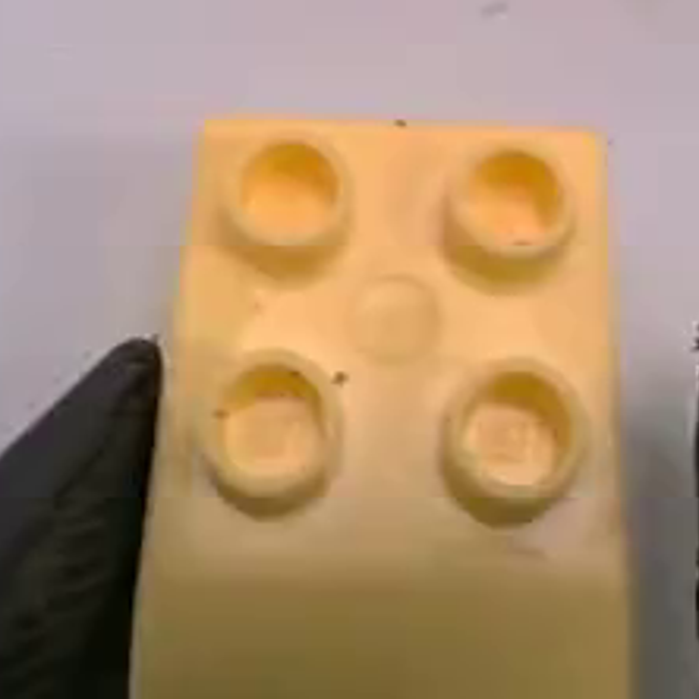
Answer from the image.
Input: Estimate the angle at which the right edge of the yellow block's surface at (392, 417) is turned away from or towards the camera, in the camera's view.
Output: 1 degree away from the camera
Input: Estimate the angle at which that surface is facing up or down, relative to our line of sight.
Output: 10 degrees up
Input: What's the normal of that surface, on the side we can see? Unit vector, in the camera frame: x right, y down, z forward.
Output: (-0.01, -0.21, -0.98)
